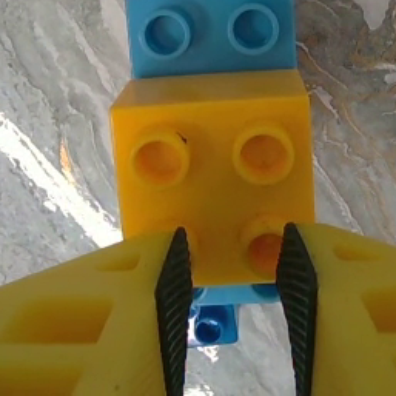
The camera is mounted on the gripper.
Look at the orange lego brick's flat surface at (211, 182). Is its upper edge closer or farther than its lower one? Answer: Closer
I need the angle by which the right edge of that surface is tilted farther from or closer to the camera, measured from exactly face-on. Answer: 1 degree closer to the camera
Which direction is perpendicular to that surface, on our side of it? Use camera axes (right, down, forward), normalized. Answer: x=-0.03, y=0.37, z=-0.93
